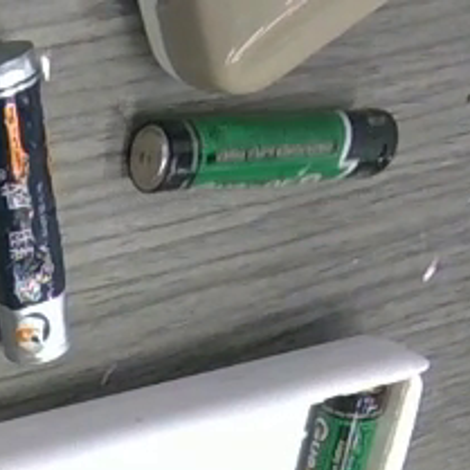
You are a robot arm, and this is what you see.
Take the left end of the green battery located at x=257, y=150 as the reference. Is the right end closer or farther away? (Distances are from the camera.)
farther away
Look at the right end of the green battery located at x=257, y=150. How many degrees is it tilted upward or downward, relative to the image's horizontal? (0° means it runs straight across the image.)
up by 5 deg
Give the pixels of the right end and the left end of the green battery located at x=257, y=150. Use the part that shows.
x=398, y=139 and x=129, y=160
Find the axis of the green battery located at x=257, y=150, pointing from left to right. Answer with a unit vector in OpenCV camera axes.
[0.74, -0.04, 0.67]
